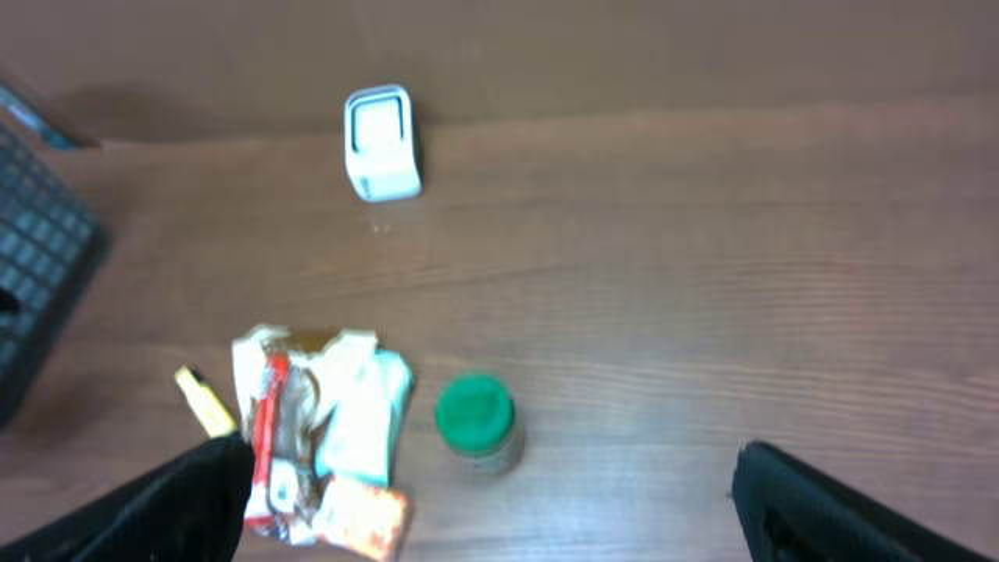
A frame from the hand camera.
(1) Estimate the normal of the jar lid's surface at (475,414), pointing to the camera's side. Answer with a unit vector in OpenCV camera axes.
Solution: (-0.17, -0.53, -0.83)
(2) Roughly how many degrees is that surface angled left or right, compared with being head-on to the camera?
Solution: left by 13 degrees
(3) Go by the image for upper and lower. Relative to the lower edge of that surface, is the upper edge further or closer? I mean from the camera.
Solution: further
